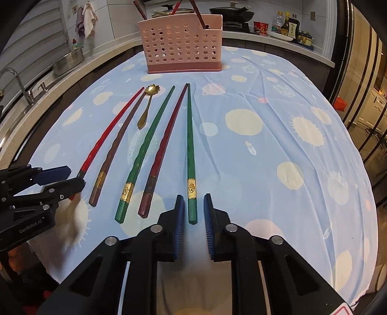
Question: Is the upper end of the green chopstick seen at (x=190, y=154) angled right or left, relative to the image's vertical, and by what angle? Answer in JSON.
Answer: {"direction": "left", "degrees": 2}

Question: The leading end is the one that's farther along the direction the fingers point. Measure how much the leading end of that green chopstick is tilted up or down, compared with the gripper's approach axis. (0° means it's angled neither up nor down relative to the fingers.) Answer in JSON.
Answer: {"direction": "up", "degrees": 39}

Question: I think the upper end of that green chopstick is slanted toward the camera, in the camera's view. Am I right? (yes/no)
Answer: No

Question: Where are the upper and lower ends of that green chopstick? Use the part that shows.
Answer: (x=188, y=83) and (x=193, y=224)

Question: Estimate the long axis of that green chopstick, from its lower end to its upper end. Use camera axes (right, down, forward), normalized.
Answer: x=-0.04, y=-0.78, z=0.62

